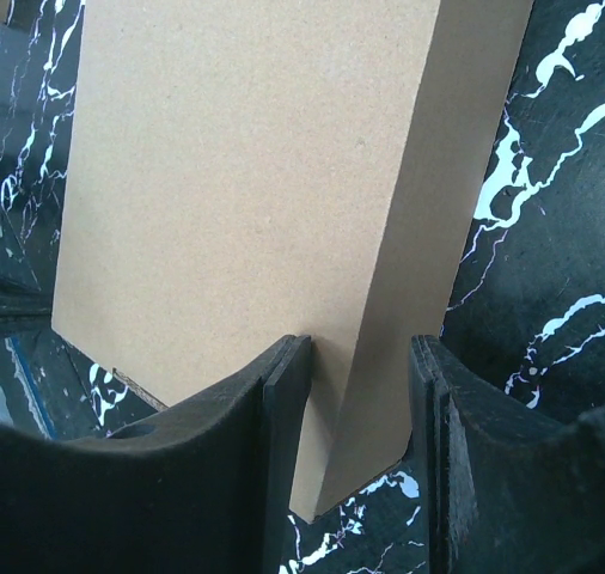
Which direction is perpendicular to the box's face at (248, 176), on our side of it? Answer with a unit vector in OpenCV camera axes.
[-0.65, 0.04, -0.76]
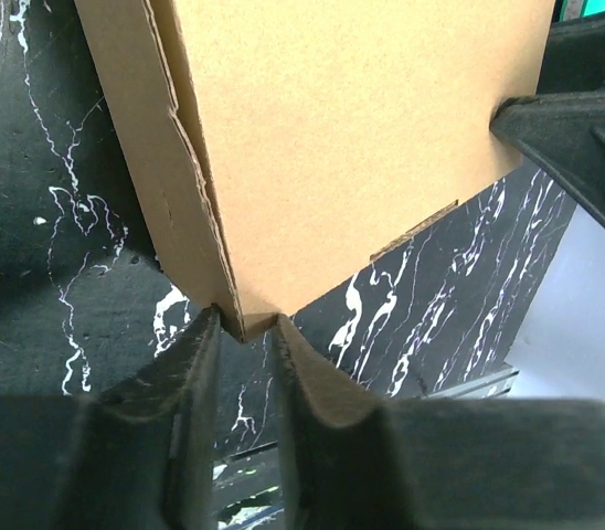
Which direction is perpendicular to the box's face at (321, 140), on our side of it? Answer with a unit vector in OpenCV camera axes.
[0.69, 0.33, -0.65]
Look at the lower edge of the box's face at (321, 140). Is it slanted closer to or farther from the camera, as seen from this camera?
farther
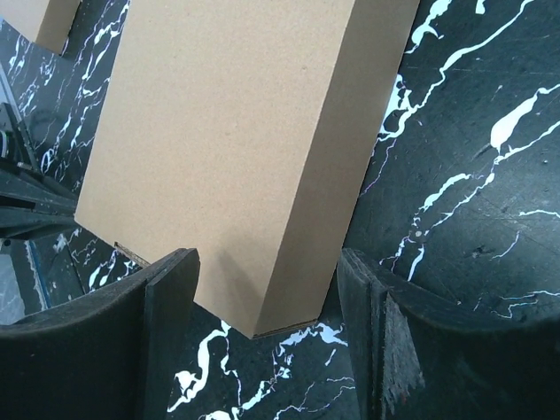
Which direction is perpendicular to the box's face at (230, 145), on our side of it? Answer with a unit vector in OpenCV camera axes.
[-0.56, -0.12, -0.82]
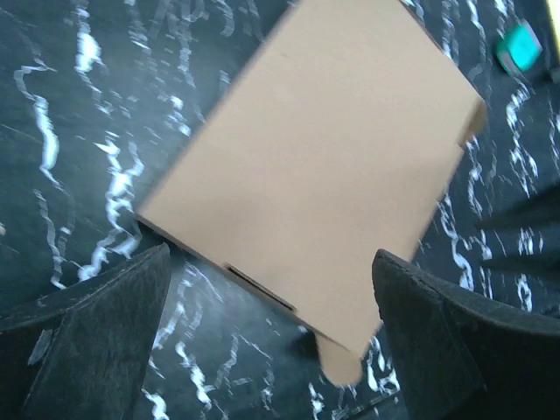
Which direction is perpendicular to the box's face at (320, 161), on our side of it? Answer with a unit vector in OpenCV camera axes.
[0.42, -0.02, -0.91]
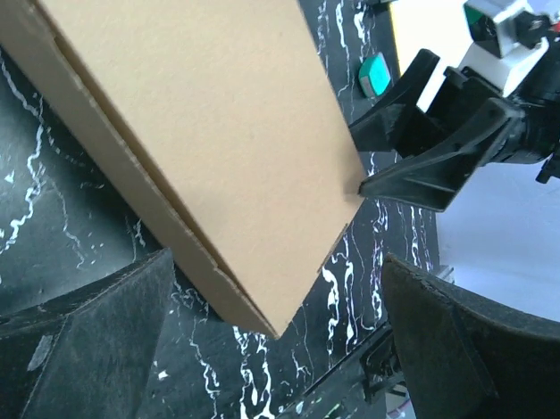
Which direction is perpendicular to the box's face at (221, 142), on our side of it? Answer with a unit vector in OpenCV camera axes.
[0.74, -0.04, -0.67]
